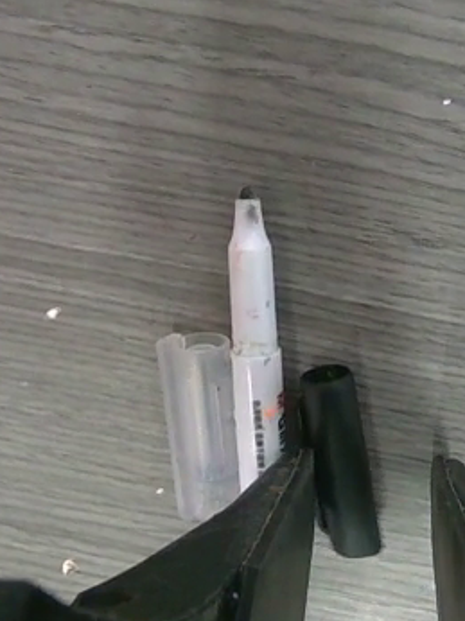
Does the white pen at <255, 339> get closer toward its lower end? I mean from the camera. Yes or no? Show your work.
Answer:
Ends: lower <264, 487>; upper <246, 187>
Axis, upper to lower (right, down, forward): [0.06, 0.96, 0.27]
Result: No.
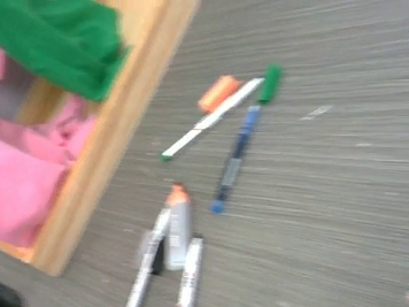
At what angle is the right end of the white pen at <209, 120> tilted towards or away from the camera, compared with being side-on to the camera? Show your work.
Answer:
Ends: right <261, 77>; left <163, 158>
Axis, left to right (right, down, forward): [0.78, -0.61, -0.12]
Result: 4 deg towards the camera.
